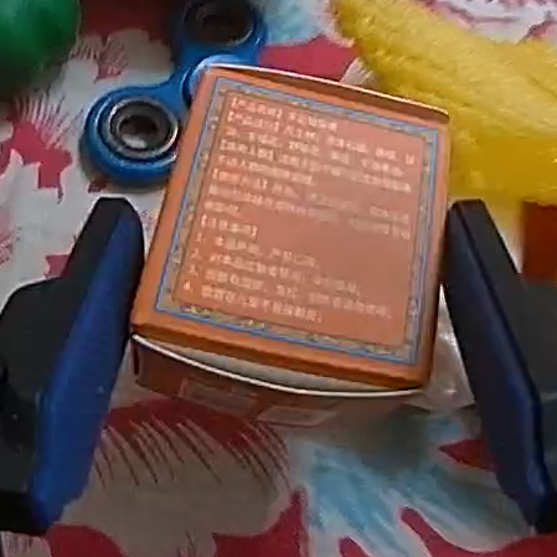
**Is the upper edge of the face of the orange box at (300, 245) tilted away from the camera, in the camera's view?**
yes

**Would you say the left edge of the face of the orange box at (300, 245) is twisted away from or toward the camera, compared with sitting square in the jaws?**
toward the camera

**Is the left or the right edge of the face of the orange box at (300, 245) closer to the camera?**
the left edge

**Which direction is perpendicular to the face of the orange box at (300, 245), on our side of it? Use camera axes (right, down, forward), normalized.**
x=0.13, y=-0.34, z=-0.93

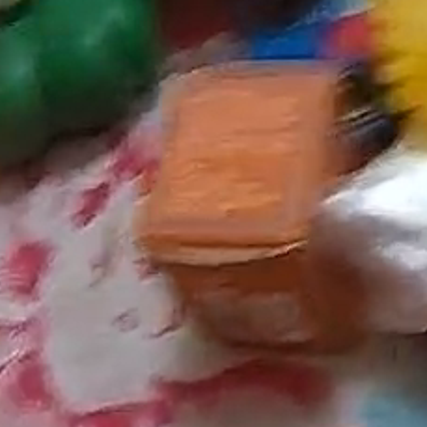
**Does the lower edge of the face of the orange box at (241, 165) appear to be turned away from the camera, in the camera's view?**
no

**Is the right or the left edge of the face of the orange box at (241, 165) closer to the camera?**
the right edge

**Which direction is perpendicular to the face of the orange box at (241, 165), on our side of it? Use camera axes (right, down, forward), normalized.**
x=-0.38, y=-0.54, z=-0.75

